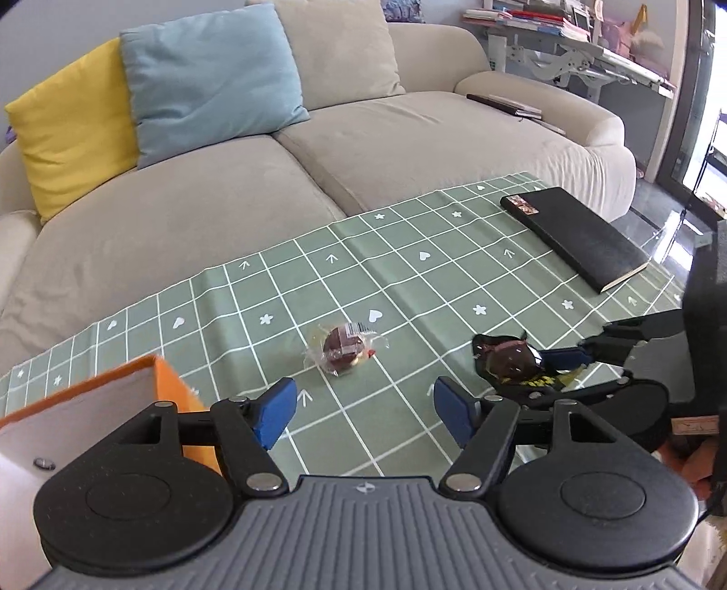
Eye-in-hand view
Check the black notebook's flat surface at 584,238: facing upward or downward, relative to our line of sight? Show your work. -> Normal (right, down, forward): [-0.05, -0.68, -0.73]
Result: Upward.
